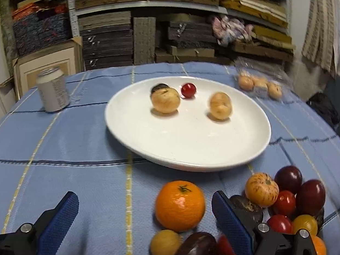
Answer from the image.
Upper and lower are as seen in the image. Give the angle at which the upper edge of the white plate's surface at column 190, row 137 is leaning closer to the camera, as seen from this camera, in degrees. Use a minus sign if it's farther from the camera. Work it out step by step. Normal (right, down, forward): [0.05, -0.81, -0.59]
Result: -51
